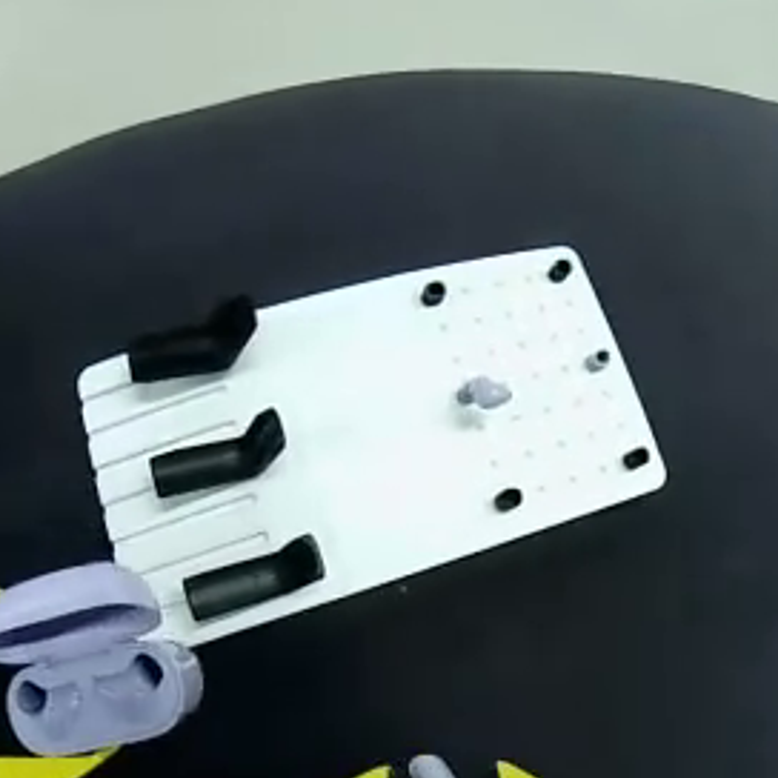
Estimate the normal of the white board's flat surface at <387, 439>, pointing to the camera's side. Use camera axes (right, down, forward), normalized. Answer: [0.10, -0.35, -0.93]
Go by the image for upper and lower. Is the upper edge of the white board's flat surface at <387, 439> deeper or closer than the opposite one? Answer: deeper
